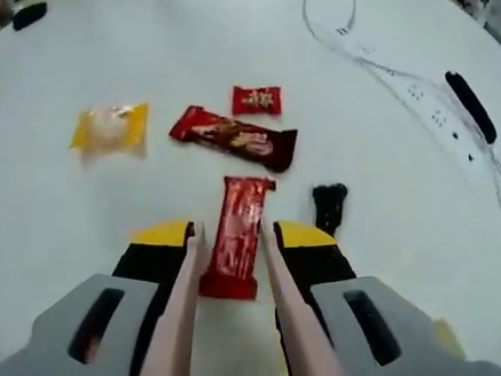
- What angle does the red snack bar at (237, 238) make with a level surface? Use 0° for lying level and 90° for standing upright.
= 4 degrees
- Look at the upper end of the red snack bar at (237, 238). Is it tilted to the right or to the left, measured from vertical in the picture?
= to the right
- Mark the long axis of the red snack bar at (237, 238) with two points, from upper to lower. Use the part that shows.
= (248, 175) and (224, 300)
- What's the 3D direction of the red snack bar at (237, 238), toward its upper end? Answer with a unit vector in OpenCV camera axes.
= [0.16, -0.95, 0.28]
